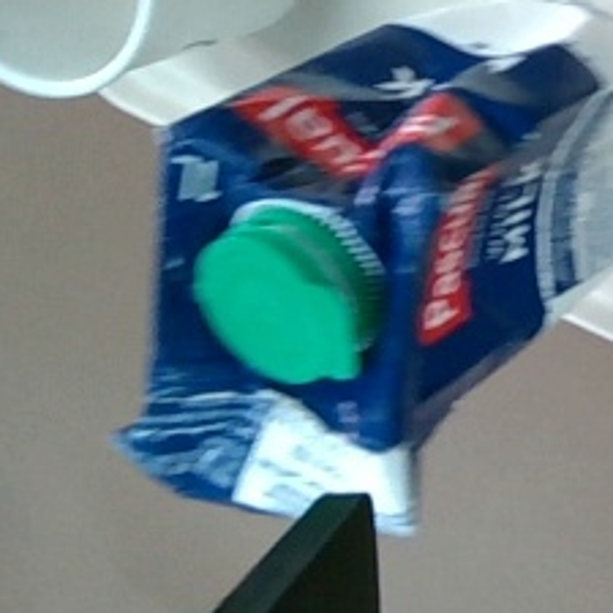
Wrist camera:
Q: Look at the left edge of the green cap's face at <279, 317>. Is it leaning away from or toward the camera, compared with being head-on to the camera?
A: Away.
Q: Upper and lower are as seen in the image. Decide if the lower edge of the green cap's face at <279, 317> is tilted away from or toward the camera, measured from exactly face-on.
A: Away.
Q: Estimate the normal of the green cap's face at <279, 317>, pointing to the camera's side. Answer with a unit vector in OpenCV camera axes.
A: x=-0.61, y=0.42, z=-0.67
